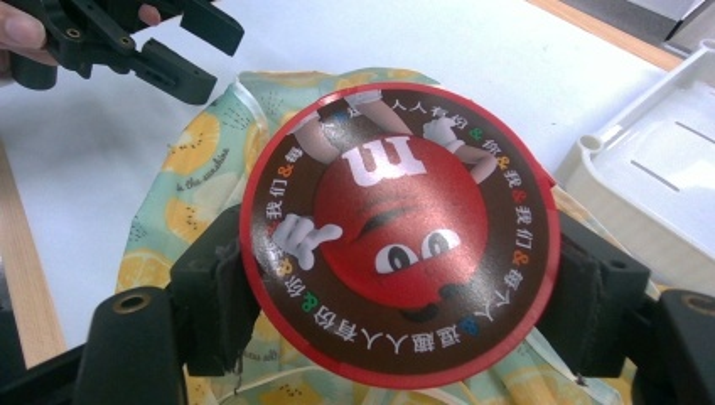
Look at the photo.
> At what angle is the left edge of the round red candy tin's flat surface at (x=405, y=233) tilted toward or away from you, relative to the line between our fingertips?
1° away
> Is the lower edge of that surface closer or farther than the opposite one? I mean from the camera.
closer
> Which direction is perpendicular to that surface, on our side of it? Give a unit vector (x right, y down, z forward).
(-0.01, -0.30, -0.95)
